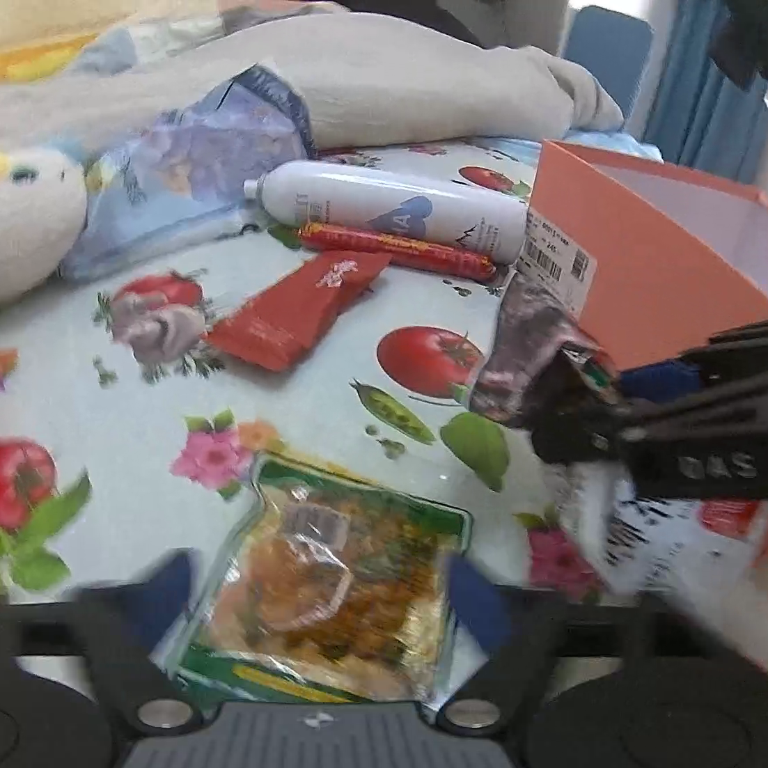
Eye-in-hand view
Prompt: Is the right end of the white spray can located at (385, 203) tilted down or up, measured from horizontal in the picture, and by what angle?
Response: 9 degrees down.

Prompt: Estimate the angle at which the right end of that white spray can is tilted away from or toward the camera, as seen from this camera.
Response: 4 degrees toward.

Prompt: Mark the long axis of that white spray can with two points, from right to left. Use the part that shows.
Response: (525, 231) and (243, 187)

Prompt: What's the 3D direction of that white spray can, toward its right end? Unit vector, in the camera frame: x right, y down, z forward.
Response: (0.98, 0.18, -0.01)

